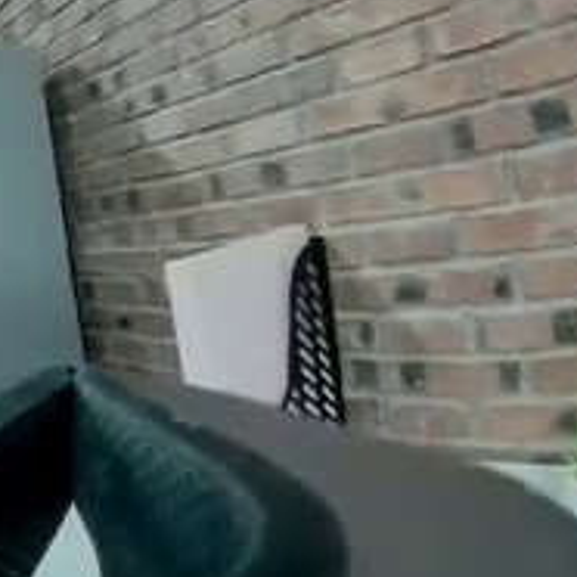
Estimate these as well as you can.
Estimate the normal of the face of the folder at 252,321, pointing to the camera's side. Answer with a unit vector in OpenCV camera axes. (0.71, -0.05, -0.70)
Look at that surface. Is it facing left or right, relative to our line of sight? right
